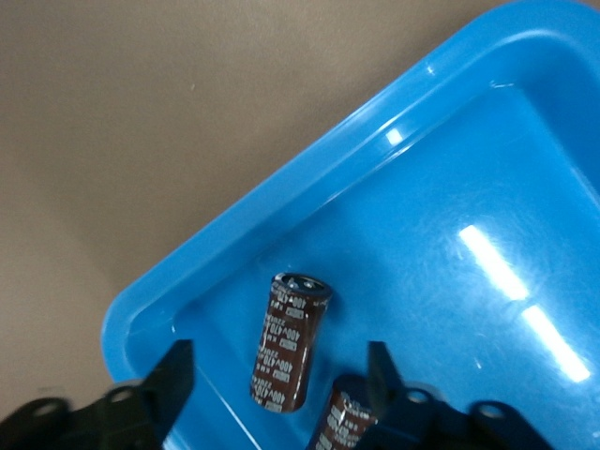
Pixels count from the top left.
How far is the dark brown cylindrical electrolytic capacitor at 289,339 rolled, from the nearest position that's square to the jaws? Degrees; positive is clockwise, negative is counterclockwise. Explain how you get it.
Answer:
Ends: lower 271,410; upper 305,276
Axis, upper to lower (right, down, forward): [-0.23, 0.96, 0.18]
Fingers: [0.01, -0.08, 1.00]
Result: 15
